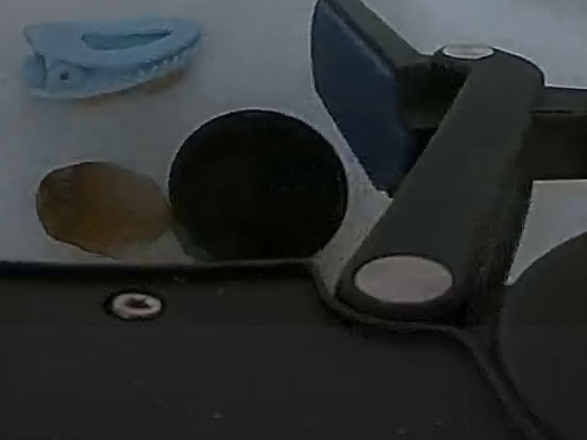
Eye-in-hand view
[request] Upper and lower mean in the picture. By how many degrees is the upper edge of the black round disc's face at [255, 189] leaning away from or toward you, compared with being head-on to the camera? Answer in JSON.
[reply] {"direction": "away", "degrees": 22}
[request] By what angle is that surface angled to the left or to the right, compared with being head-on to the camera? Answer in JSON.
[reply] {"direction": "right", "degrees": 6}
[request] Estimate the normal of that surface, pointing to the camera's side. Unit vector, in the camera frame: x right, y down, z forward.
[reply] (0.12, -0.35, -0.93)
